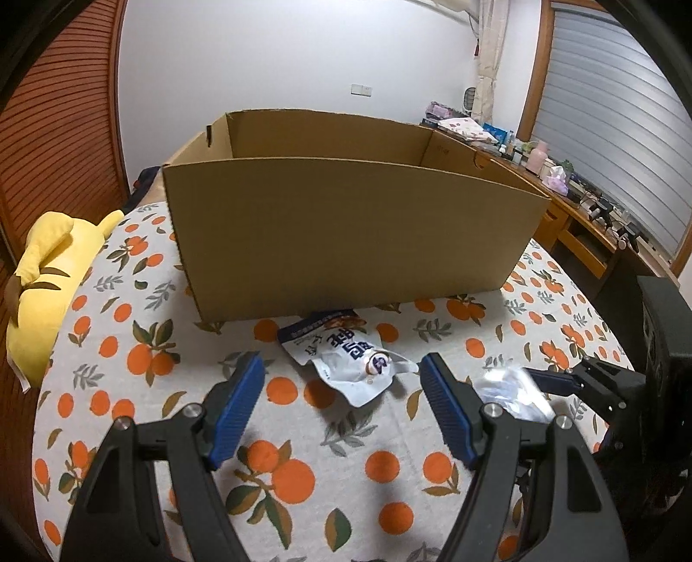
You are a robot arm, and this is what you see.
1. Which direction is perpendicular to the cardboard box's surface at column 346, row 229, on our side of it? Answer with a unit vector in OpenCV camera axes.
(0.26, 0.71, -0.65)
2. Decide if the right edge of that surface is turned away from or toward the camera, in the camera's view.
away
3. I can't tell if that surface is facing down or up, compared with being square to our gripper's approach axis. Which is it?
down
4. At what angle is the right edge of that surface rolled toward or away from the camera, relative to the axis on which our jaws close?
15 degrees away
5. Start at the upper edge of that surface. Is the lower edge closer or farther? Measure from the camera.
farther
